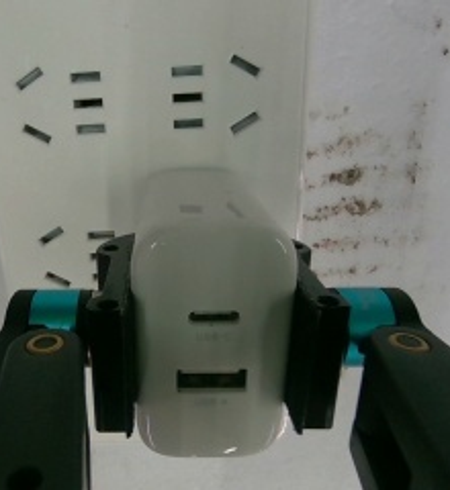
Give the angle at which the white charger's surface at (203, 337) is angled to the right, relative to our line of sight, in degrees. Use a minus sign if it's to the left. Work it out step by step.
Normal (right, down, forward): [0.15, 0.31, -0.94]
Result: 6
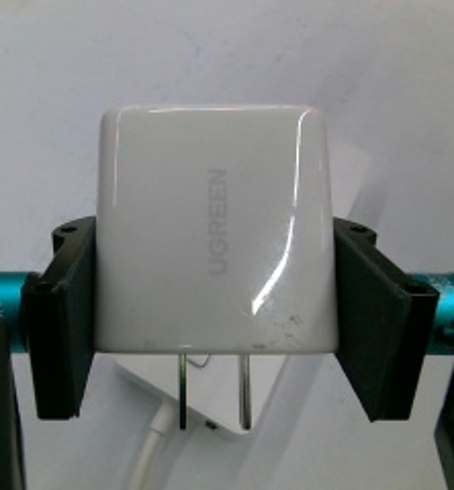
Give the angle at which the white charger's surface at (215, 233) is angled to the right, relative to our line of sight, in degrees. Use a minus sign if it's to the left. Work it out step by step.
Normal (right, down, forward): [0.06, -0.09, -0.99]
Result: 2
